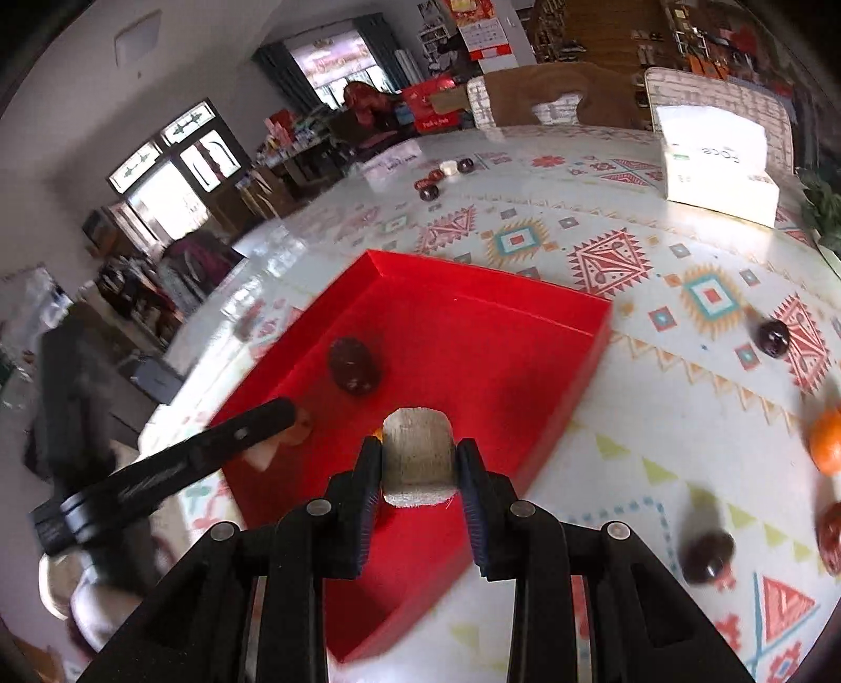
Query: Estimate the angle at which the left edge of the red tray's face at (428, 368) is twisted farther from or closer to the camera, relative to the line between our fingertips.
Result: farther from the camera by 23°
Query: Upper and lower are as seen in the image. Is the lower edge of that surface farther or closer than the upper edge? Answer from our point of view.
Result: closer
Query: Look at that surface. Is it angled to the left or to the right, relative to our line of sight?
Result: to the left
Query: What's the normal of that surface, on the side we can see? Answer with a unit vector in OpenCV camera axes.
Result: x=-0.38, y=-0.62, z=-0.69
